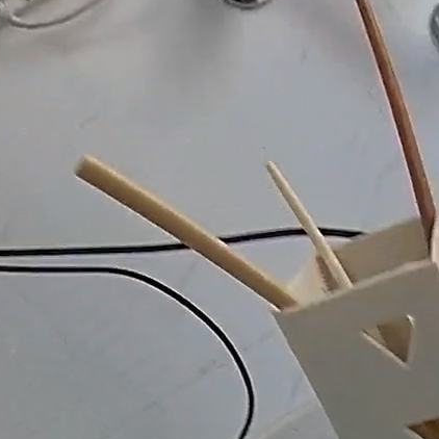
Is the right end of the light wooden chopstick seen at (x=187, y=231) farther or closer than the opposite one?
Farther.

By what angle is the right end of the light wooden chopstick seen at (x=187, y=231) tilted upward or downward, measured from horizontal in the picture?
Downward by 34 degrees.

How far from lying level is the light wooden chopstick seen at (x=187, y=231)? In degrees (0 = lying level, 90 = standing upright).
62 degrees.

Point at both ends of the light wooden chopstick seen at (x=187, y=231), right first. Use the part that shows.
(x=292, y=307) and (x=79, y=162)

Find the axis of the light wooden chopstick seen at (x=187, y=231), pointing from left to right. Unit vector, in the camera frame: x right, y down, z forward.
[0.74, 0.57, 0.36]

